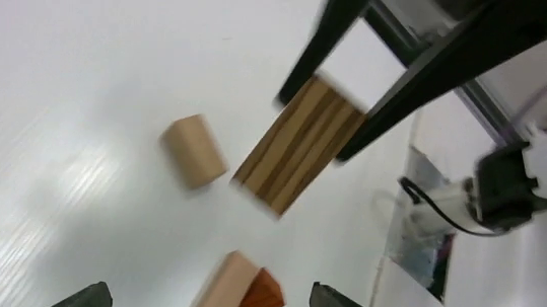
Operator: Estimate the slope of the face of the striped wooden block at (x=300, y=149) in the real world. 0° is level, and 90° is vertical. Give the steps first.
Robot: Normal (right, down, forward): x=-0.10, y=0.11, z=-0.99
Up: x=0.61, y=-0.38, z=-0.70
Result: 54 degrees
